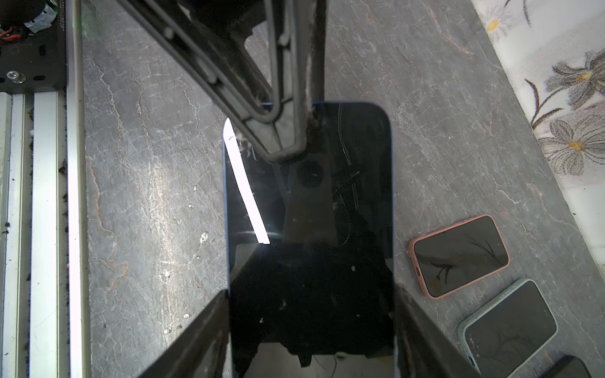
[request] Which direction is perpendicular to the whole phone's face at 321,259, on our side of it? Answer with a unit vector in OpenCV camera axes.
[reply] [-0.04, 0.02, -1.00]
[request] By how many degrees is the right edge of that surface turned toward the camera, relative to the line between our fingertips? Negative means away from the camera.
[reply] 1
